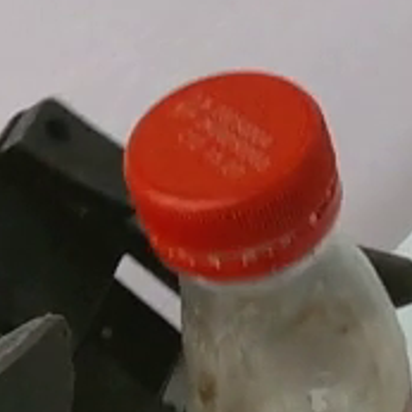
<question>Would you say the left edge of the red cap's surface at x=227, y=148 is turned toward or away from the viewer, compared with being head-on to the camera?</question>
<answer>Away from the viewer.</answer>
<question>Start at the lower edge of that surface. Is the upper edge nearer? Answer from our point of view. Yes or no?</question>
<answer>No.</answer>
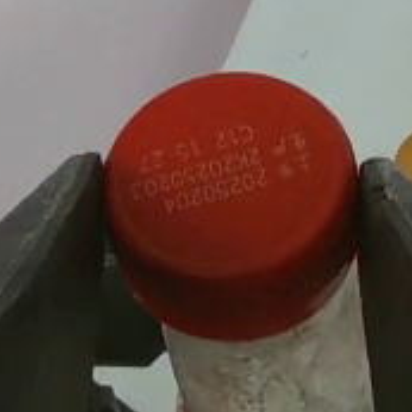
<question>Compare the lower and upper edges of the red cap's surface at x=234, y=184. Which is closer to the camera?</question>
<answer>The lower edge.</answer>
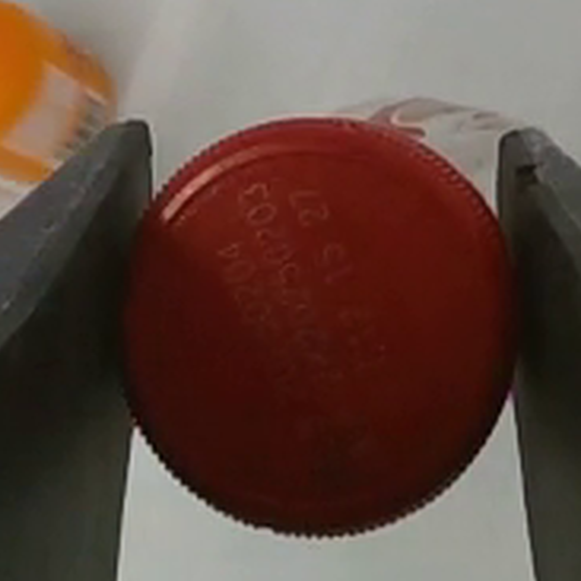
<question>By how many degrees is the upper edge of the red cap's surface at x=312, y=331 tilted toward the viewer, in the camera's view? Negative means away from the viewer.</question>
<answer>6</answer>
